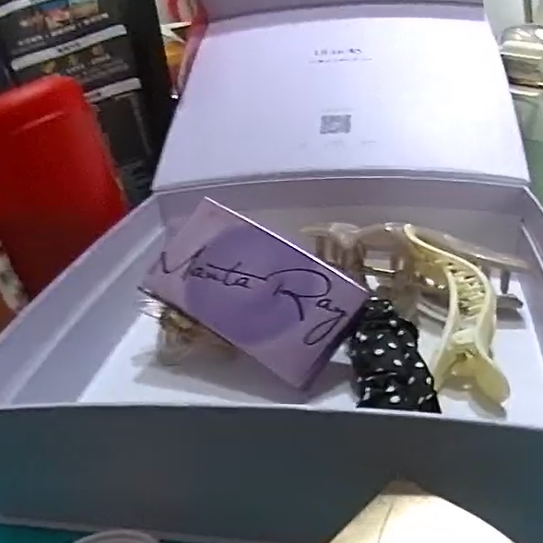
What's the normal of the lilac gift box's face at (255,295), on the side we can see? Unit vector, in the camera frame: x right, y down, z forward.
(-0.22, -0.39, -0.90)
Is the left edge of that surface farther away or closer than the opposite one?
Farther away.
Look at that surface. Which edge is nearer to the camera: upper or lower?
Lower.
